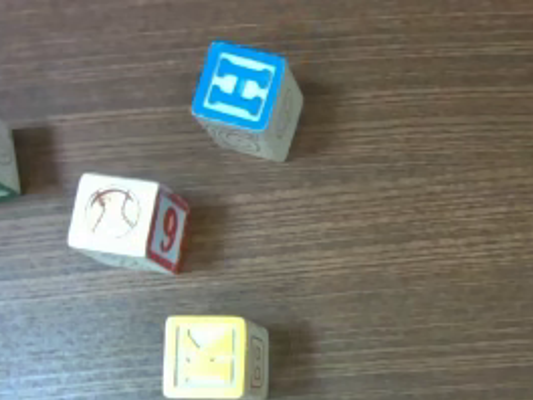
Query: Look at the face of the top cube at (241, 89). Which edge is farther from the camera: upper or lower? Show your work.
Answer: Normal (right, down, forward): (-0.28, -0.32, -0.90)
Result: upper
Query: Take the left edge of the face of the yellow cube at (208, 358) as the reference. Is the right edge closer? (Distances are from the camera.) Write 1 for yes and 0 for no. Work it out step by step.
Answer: Normal (right, down, forward): (-0.28, -0.25, -0.93)
Result: 1
